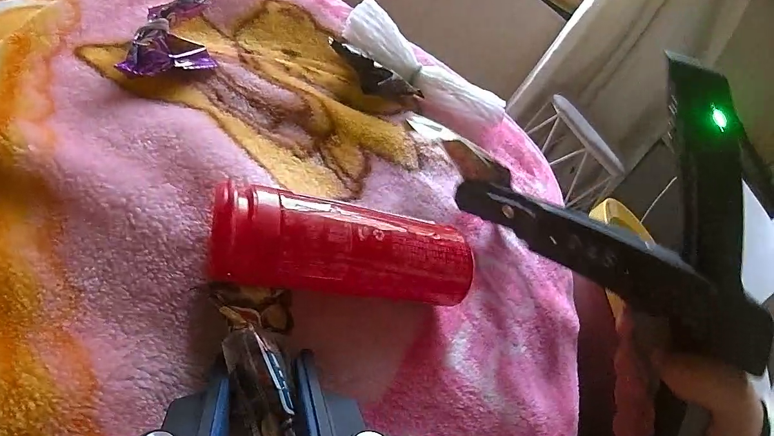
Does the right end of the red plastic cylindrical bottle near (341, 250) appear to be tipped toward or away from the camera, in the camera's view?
away
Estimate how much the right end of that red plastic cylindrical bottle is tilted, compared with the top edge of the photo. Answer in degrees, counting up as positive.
-10
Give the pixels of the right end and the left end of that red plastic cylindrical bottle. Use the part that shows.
(473, 274) and (209, 228)
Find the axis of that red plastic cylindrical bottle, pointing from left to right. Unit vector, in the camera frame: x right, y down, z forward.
[0.84, 0.19, 0.50]
